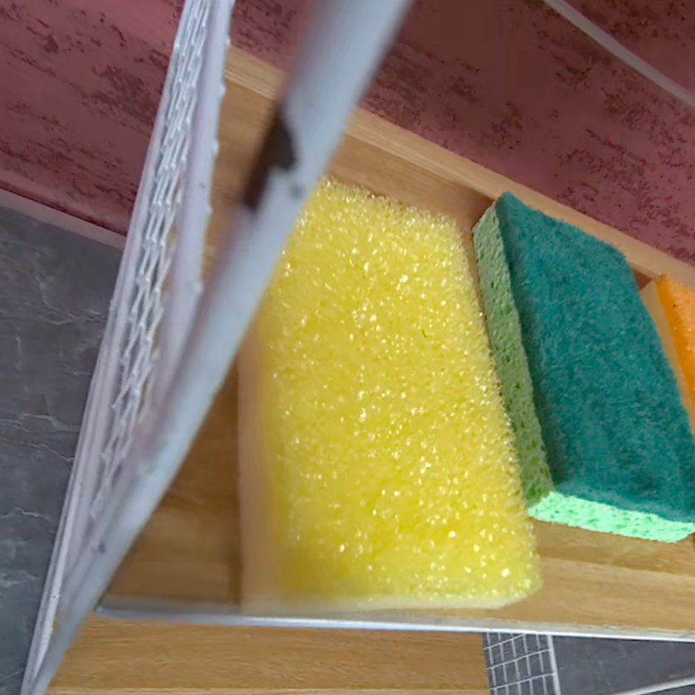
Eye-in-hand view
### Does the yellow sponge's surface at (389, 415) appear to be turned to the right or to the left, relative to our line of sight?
To the right.

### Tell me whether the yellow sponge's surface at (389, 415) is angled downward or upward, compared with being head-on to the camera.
Upward.

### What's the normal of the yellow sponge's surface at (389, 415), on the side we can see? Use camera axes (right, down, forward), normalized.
[0.39, -0.55, -0.74]

